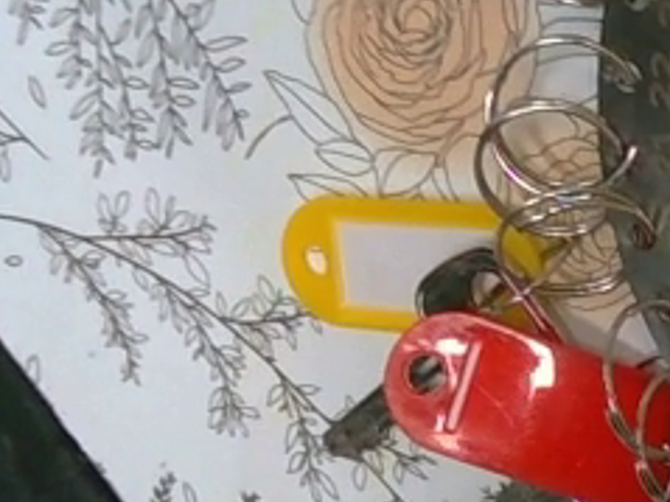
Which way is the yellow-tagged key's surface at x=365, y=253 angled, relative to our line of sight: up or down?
Down.
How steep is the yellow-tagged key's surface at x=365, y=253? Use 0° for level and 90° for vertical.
3°.
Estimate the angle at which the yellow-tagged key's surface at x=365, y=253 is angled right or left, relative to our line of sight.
36° left.
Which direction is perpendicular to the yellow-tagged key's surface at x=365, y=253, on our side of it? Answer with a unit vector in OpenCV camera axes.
x=-0.60, y=0.14, z=-0.79
